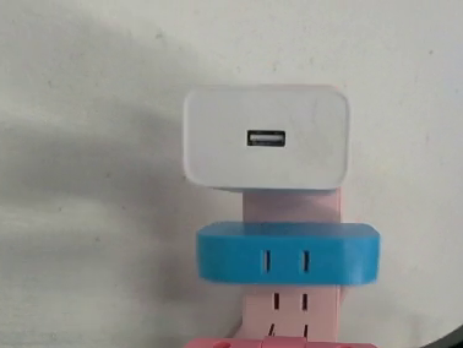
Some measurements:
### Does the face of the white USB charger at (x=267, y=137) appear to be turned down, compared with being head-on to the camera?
no

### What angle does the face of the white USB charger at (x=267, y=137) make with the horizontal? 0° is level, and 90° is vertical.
51 degrees

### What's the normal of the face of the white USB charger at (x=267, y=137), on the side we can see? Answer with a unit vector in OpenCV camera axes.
(-0.13, -0.10, -0.99)

